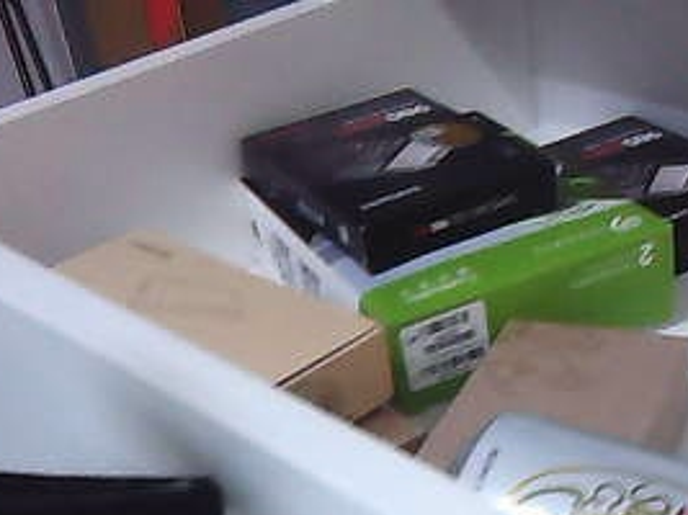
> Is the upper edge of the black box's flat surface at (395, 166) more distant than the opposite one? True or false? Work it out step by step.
Normal (right, down, forward): x=-0.15, y=-0.89, z=-0.43
Result: True
